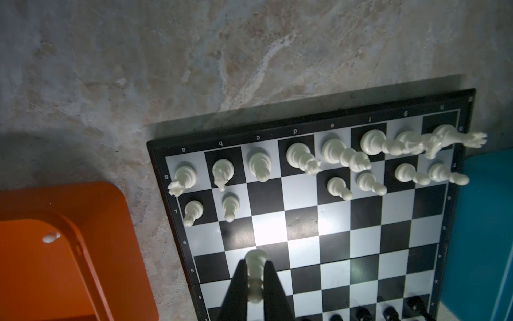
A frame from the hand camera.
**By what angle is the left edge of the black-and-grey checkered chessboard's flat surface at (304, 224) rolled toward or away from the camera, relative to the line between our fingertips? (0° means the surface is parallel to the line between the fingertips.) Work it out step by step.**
Normal (right, down, forward): (0.07, 0.25, -0.97)
Line between the fingertips: (1.00, 0.00, 0.03)
Result: toward the camera by 2°

